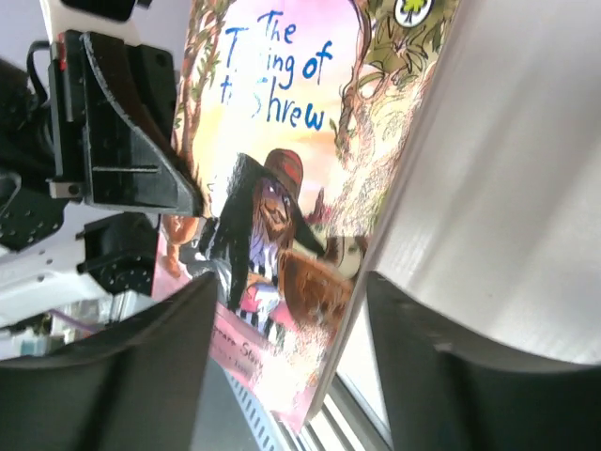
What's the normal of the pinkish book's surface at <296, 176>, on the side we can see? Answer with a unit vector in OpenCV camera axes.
[-0.61, 0.12, -0.78]
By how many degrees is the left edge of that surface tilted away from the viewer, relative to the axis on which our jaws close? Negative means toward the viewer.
38
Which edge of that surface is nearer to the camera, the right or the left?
right
